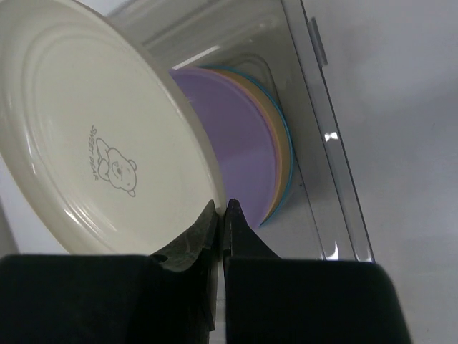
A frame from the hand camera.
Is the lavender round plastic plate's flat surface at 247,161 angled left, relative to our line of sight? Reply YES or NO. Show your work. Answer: Normal (right, down, forward): (-0.50, 0.30, -0.81)
Result: YES
